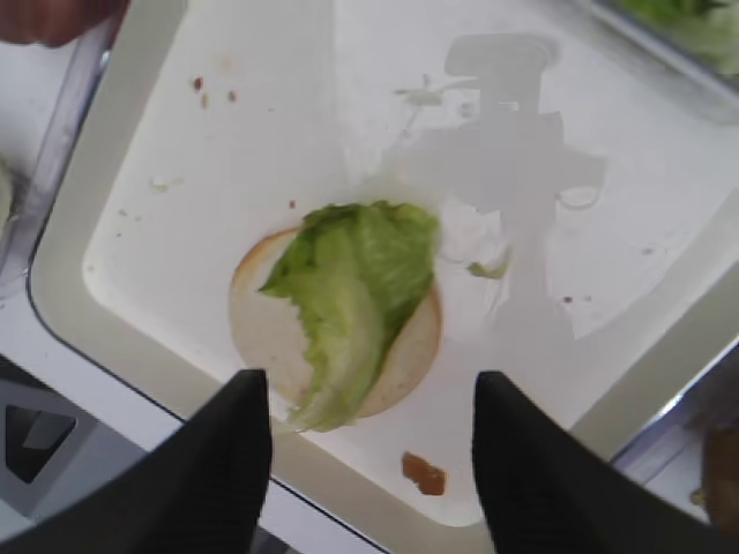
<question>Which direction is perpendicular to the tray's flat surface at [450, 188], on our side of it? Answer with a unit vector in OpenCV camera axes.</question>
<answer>x=-0.21, y=0.35, z=-0.91</answer>
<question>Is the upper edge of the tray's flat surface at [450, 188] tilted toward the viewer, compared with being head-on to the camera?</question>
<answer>Yes.</answer>
